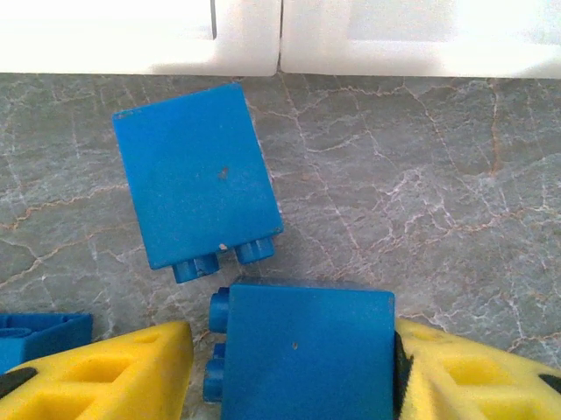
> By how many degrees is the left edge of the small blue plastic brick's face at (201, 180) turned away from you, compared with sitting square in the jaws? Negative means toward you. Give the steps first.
Normal (right, down, forward): (0.06, -0.14, -0.99)
Line between the fingertips: (1.00, -0.02, -0.01)
Result: -4
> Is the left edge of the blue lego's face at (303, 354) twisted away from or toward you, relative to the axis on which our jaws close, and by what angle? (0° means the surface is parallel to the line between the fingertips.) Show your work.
Normal (right, down, forward): (0.04, -0.13, -0.99)
Line between the fingertips: (1.00, -0.02, -0.01)
Result: toward by 3 degrees
